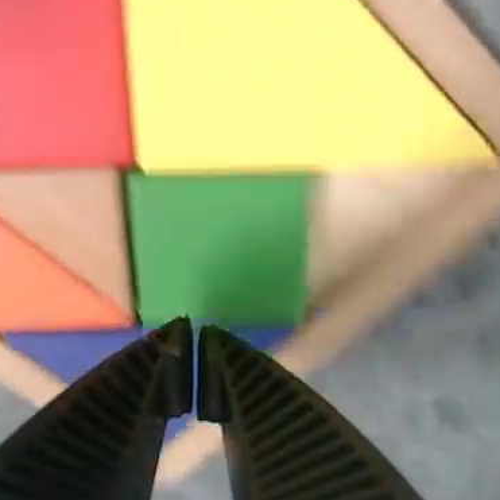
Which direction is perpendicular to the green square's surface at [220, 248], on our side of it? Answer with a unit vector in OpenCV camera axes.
(0.02, 0.41, -0.91)
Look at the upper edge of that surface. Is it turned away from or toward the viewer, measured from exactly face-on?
Toward
